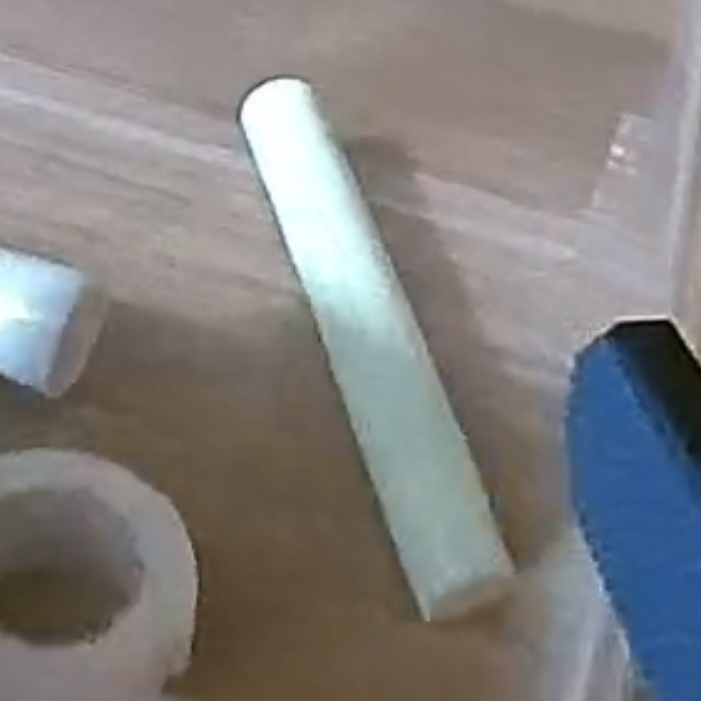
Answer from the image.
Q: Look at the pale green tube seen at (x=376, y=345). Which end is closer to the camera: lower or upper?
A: Lower
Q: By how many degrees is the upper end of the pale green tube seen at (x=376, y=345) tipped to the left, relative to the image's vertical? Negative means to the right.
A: 21
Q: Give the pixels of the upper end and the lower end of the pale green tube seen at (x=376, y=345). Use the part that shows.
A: (x=271, y=81) and (x=477, y=607)
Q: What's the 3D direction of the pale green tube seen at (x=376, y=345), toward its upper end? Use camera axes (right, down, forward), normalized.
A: (-0.30, -0.79, 0.53)
